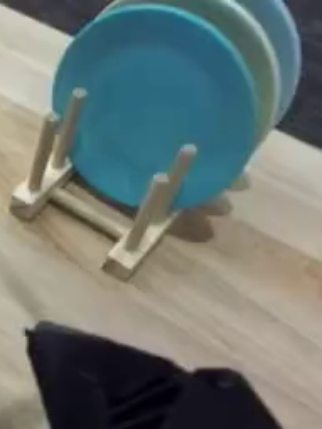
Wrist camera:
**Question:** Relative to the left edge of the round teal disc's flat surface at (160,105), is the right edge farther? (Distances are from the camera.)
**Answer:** no

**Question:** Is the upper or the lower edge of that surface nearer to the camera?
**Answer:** upper

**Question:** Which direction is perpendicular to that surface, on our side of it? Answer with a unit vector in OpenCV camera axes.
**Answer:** (-0.45, 0.45, -0.77)

